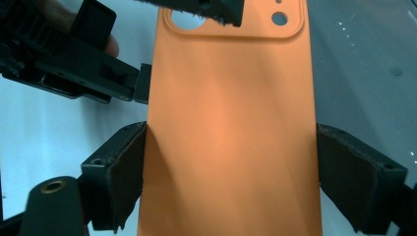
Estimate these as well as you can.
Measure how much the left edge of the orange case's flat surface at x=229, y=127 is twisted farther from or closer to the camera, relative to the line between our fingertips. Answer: 1 degree farther
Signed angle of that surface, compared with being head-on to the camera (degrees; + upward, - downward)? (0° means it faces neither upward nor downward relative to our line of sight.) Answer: 6
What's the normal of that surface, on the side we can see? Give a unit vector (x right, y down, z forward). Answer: (-0.02, -0.15, -0.99)
